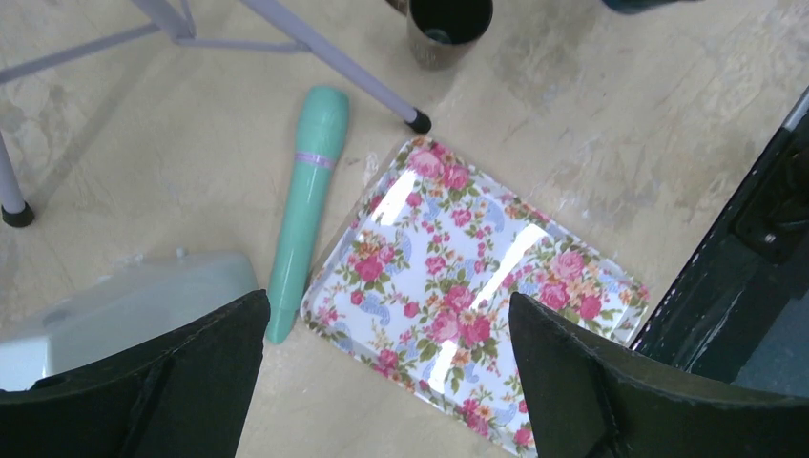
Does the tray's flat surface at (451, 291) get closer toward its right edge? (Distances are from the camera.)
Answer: no
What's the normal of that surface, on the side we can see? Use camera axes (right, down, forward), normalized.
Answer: (0.08, 0.01, -1.00)
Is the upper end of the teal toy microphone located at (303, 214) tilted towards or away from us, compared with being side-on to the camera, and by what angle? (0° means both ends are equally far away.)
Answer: 5 degrees towards
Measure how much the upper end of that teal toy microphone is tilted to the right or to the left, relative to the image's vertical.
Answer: 13 degrees right
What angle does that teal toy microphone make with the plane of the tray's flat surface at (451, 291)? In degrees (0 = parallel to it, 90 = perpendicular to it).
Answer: 4 degrees
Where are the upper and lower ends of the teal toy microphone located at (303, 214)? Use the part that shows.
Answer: (331, 87) and (275, 343)
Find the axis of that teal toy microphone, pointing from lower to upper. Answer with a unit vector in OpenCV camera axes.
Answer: (0.23, -0.97, -0.06)
